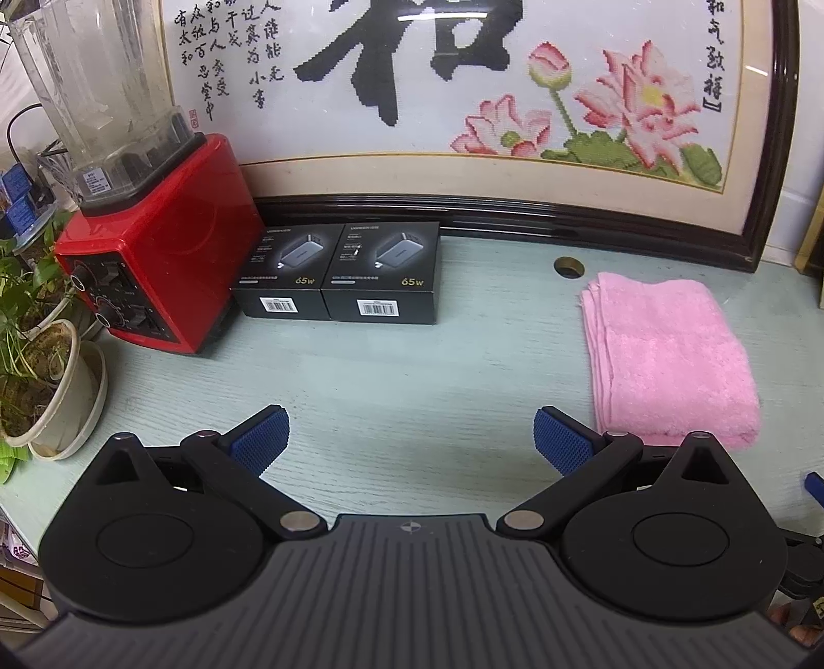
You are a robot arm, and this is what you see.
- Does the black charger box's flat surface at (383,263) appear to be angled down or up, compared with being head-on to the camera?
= Up
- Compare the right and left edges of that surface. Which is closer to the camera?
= Right
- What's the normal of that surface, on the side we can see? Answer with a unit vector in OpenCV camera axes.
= x=-0.09, y=-0.59, z=-0.80
